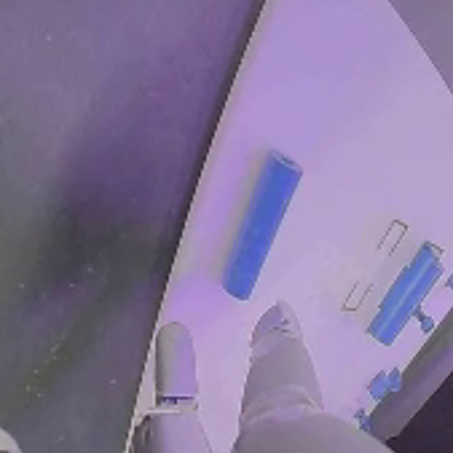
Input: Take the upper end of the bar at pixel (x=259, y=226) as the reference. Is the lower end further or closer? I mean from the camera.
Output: Further.
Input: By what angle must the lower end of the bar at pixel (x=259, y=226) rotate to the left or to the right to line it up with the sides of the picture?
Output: Turn it 23° to the right.
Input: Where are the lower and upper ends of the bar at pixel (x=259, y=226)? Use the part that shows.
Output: (x=231, y=293) and (x=288, y=159)
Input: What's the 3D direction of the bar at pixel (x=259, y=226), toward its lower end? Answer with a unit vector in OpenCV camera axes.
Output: [-0.38, 0.85, 0.37]
